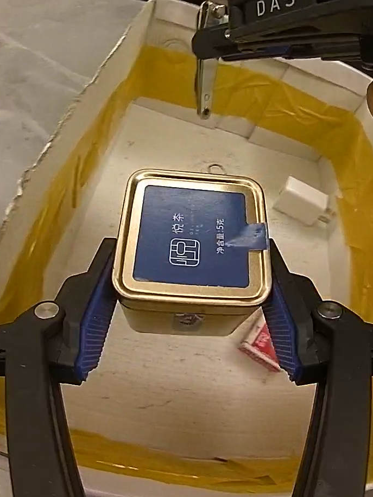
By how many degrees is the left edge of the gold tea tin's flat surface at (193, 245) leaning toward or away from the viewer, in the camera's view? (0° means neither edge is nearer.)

Toward by 5°

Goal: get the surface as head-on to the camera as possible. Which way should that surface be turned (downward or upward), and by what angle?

Turn it down by 24°

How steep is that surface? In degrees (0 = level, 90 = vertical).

11°

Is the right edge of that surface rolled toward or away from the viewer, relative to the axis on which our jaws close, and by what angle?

Away by 3°

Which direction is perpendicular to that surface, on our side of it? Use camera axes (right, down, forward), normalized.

x=0.07, y=-0.40, z=-0.91

